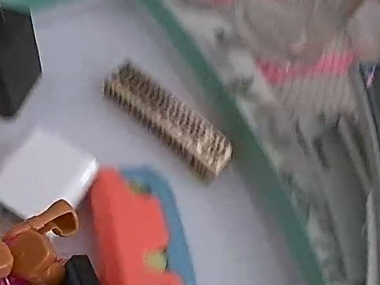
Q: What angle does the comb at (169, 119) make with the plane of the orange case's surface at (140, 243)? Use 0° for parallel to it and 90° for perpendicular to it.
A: 4 deg.
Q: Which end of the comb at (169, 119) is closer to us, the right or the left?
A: The right end.
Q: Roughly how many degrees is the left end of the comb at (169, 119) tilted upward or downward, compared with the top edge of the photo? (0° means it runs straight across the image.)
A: Upward by 39 deg.
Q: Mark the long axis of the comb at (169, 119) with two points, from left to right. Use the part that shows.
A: (109, 73) and (226, 167)
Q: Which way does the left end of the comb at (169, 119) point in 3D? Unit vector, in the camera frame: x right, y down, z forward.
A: x=-0.78, y=-0.62, z=0.12
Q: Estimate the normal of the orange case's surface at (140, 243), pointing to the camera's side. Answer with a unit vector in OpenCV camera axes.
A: x=0.33, y=-0.64, z=-0.69
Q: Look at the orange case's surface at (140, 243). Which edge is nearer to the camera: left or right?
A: The left edge.
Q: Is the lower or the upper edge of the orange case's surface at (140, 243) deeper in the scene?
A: The upper edge.
